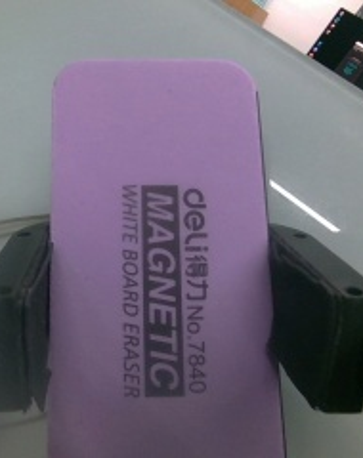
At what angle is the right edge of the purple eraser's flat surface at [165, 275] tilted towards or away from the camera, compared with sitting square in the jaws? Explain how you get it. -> Normal (right, down, forward): [0.13, -0.11, -0.99]
Line between the fingertips: [0.99, 0.01, 0.15]
Result: 1 degree towards the camera
